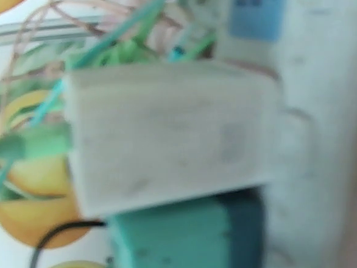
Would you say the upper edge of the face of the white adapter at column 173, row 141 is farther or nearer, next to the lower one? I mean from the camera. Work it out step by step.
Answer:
Normal (right, down, forward): (0.31, 0.20, -0.93)
Result: Nearer.
